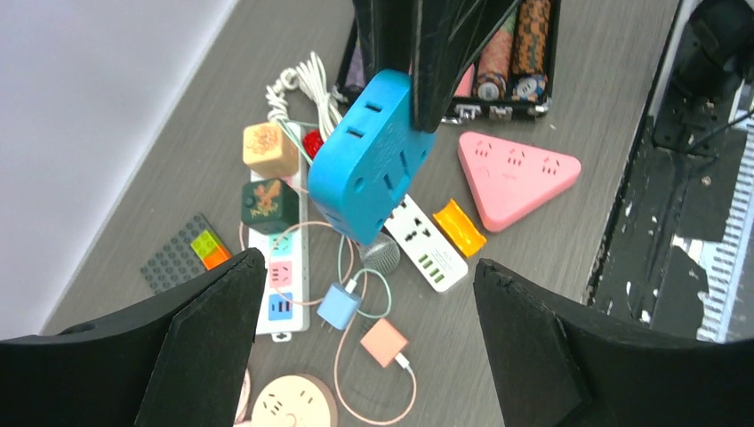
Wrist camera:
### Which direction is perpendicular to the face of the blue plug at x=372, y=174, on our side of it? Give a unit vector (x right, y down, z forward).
(0.80, 0.39, -0.46)

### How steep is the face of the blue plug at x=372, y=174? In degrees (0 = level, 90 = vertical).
82°.

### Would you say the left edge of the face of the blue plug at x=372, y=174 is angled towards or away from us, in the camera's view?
Towards us.

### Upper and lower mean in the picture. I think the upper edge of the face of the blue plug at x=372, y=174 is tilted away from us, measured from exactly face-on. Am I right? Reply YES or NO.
NO

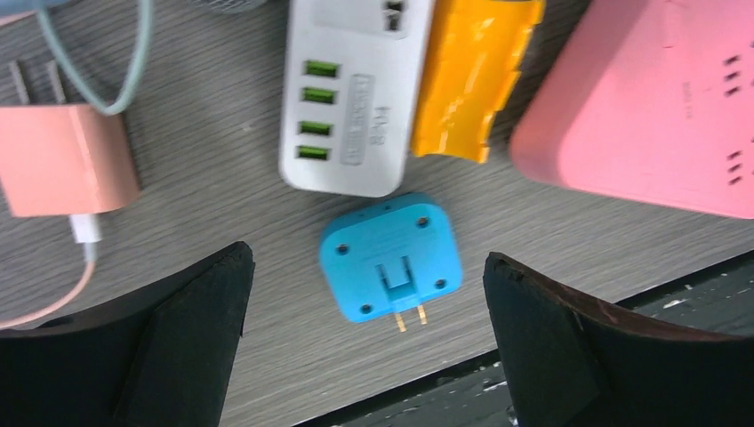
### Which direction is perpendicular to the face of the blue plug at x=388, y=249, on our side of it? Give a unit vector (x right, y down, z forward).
(0.11, 0.35, -0.93)

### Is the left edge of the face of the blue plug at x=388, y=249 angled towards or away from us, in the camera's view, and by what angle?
Towards us by 9°.

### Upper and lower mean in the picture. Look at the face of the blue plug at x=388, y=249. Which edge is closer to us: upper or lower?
The upper edge.

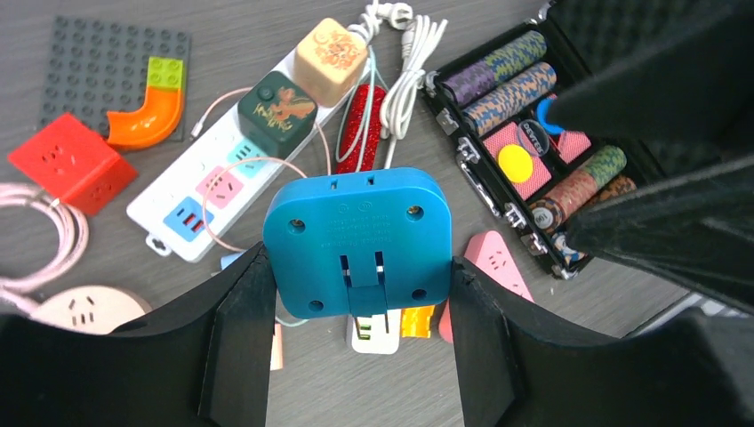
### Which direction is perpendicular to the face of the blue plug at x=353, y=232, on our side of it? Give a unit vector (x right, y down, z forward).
(0.03, 0.50, -0.87)

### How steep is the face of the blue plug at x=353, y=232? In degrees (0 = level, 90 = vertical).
44°.

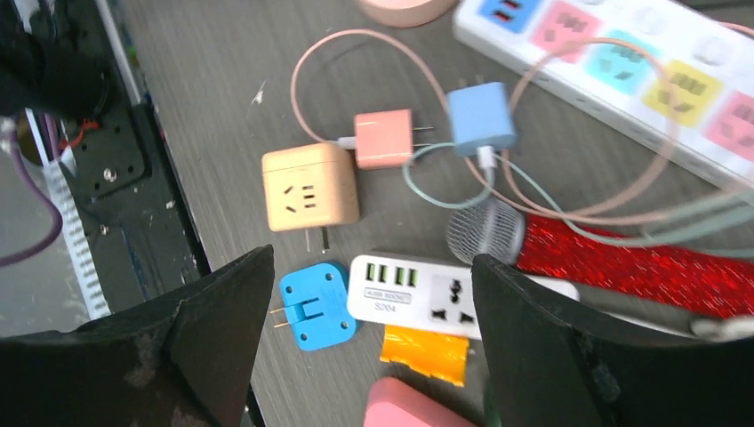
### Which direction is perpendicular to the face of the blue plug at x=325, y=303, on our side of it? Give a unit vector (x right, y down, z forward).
(-0.21, -0.01, -0.98)

